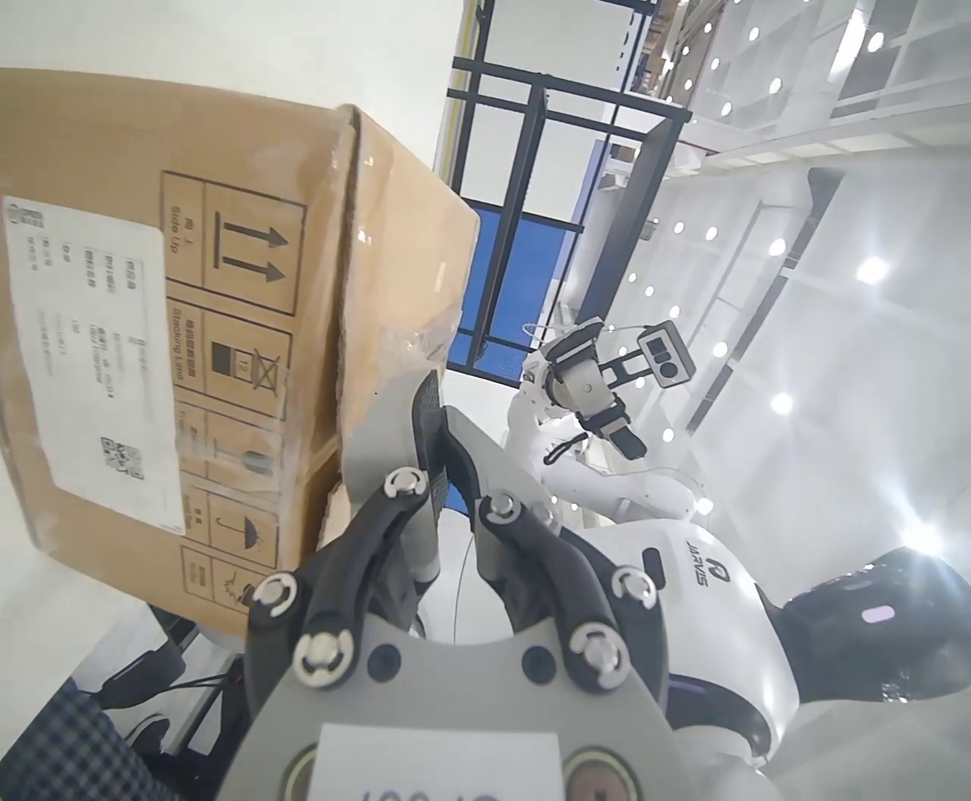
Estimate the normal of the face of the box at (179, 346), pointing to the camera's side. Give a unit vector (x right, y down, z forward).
[-0.06, 0.37, -0.93]
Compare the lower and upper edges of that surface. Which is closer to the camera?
The upper edge
